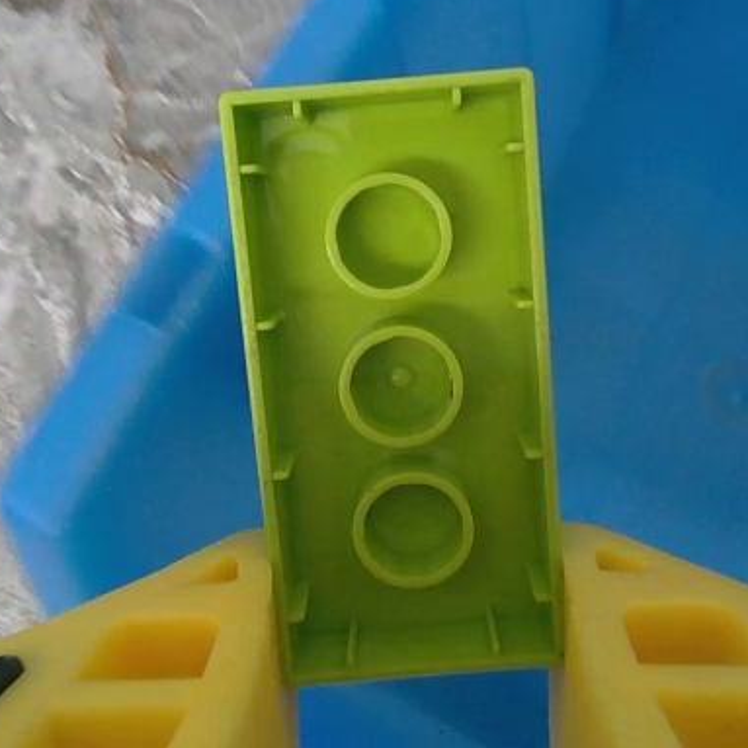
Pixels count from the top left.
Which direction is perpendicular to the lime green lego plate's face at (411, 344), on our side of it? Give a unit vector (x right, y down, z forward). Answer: x=-0.05, y=0.16, z=-0.99
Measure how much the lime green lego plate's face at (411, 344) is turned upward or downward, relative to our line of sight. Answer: down by 7°
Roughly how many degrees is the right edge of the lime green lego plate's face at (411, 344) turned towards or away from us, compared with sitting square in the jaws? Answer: 0°
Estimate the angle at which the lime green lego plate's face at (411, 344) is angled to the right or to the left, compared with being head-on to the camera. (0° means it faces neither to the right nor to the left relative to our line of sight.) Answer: 0°
